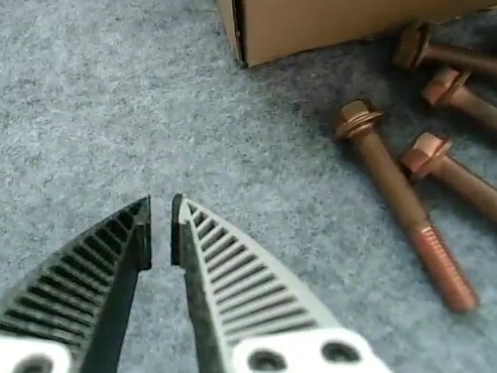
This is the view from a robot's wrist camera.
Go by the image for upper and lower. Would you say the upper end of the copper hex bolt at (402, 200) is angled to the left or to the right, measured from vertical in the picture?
to the left
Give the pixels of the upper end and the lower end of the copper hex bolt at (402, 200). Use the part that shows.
(344, 105) and (468, 311)
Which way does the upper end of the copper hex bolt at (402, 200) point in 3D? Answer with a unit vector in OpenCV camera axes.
x=-0.42, y=-0.89, z=0.17
